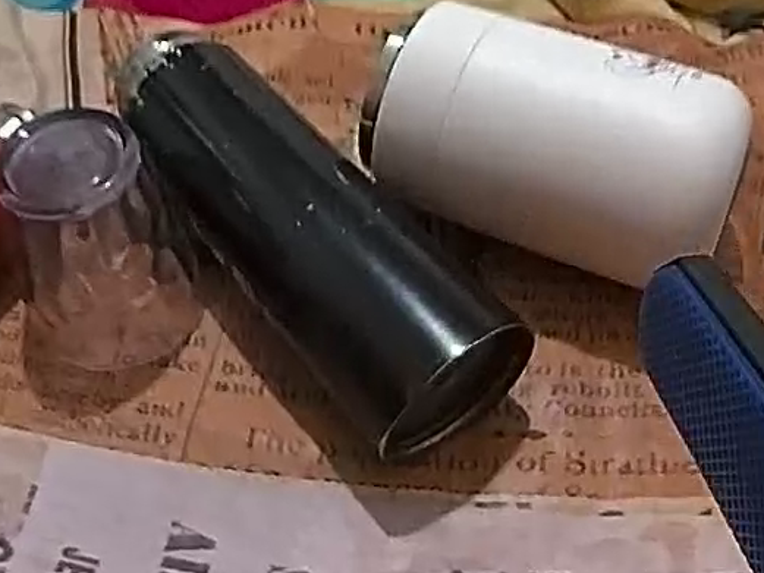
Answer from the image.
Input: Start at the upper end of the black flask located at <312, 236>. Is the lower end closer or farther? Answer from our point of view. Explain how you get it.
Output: Ends: lower <483, 418>; upper <143, 49>
Axis, upper to lower (right, down, forward): (0.60, 0.64, -0.48)
Result: Closer.
